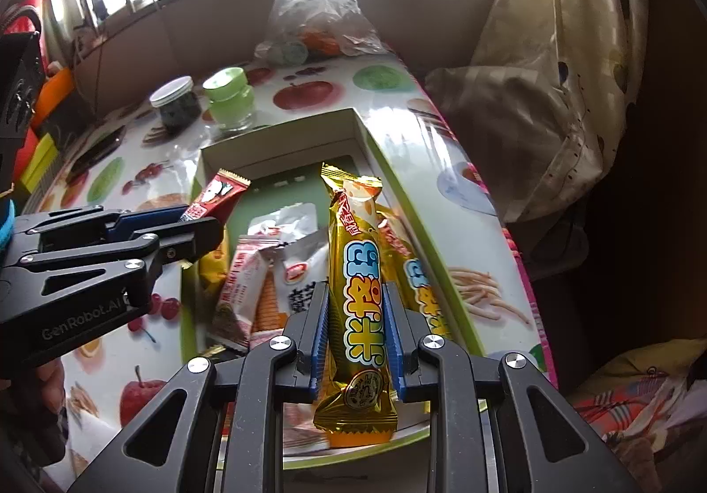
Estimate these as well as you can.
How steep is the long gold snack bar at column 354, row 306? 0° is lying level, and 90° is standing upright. 6 degrees
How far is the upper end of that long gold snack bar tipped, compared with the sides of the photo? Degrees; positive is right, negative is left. -2
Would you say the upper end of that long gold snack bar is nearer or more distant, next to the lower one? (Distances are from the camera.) more distant
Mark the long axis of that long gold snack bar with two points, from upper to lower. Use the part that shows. column 350, row 164 and column 359, row 446
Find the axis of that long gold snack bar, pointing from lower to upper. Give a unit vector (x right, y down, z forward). [-0.03, -0.91, 0.42]
